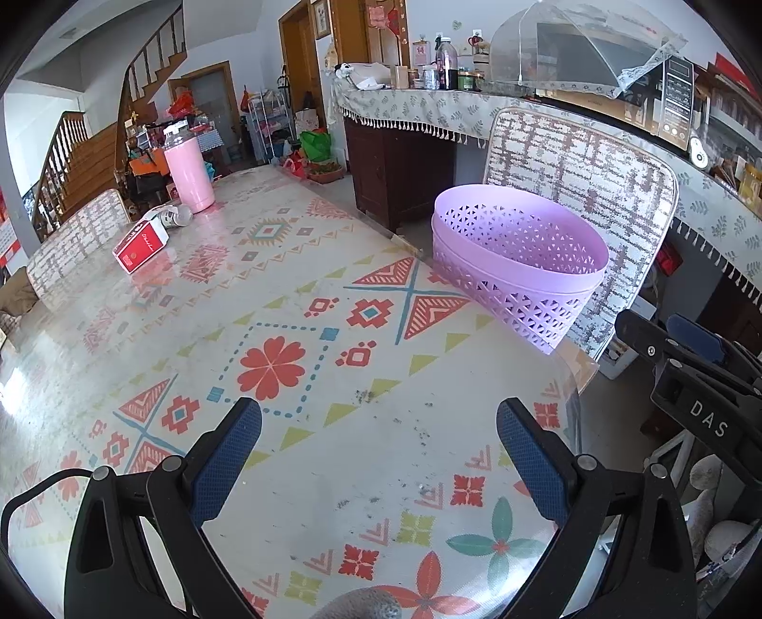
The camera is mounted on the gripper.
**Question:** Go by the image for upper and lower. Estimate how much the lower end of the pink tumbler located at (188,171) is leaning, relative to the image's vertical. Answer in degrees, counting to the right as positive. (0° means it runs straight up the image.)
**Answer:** 19

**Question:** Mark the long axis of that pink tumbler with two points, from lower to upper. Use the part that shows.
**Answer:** (202,210) and (176,132)

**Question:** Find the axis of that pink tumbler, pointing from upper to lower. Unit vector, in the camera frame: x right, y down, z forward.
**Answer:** (0.10, 0.73, 0.68)

